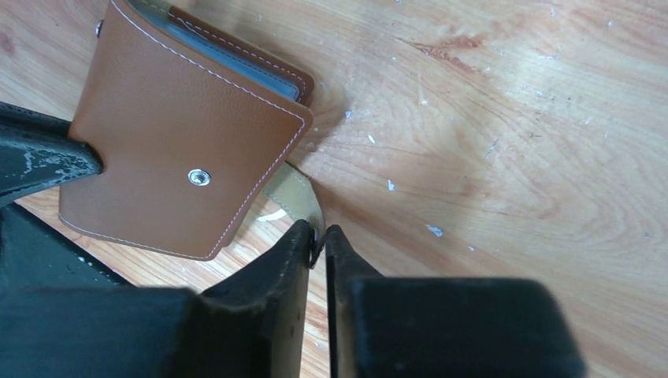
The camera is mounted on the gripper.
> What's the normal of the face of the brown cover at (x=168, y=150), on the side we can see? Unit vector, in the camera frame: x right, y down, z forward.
[0.01, 0.61, -0.79]
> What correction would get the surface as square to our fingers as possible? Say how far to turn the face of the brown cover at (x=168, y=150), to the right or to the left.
Turn it left by 1°
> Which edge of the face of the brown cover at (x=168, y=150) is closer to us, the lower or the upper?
Upper
